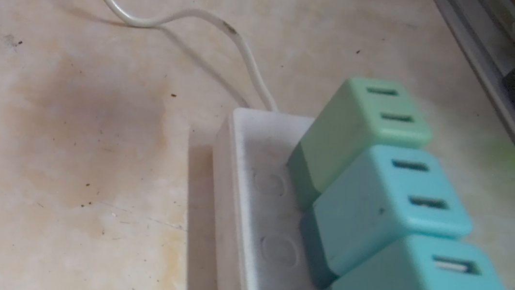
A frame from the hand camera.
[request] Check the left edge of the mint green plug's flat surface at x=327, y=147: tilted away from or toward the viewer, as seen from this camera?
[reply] away
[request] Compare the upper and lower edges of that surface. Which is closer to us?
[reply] lower
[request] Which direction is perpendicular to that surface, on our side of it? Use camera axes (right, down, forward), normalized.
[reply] (-0.90, -0.20, -0.39)
